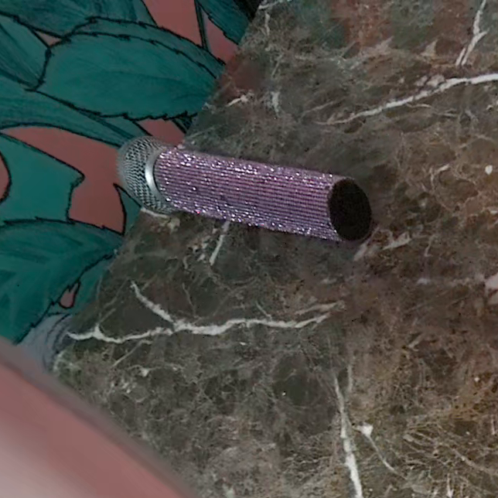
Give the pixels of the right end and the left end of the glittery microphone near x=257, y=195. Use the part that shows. x=370, y=218 and x=117, y=166
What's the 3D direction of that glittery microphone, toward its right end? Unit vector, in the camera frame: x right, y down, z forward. [0.56, 0.09, -0.82]
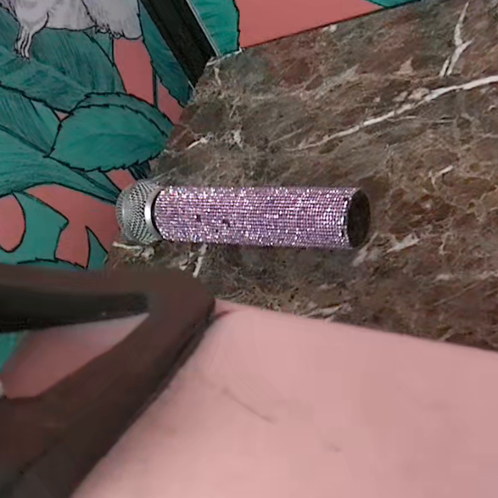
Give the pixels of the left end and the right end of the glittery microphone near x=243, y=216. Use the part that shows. x=117, y=211 and x=370, y=222
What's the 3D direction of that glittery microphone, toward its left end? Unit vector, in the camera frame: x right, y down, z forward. [-0.79, -0.06, 0.62]
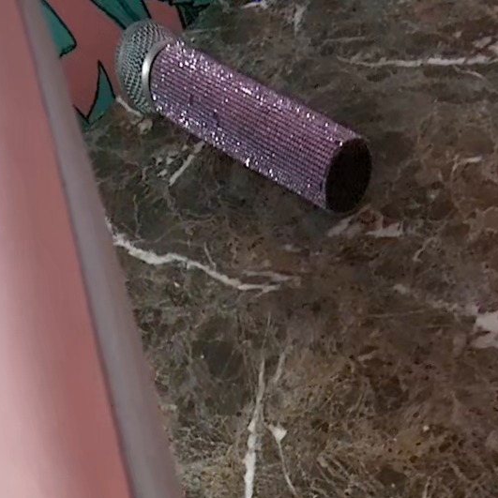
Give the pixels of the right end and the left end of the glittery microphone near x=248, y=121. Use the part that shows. x=366, y=188 and x=118, y=48
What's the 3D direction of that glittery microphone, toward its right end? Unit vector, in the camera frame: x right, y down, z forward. [0.59, 0.36, -0.72]
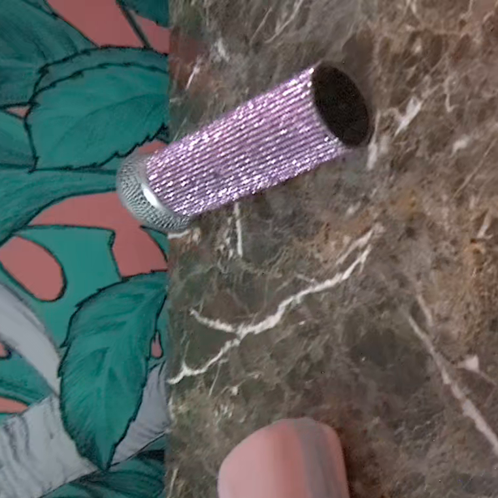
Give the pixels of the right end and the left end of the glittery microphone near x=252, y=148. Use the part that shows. x=361, y=92 and x=129, y=210
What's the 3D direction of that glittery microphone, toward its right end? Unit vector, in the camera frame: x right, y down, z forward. [0.48, -0.18, -0.86]
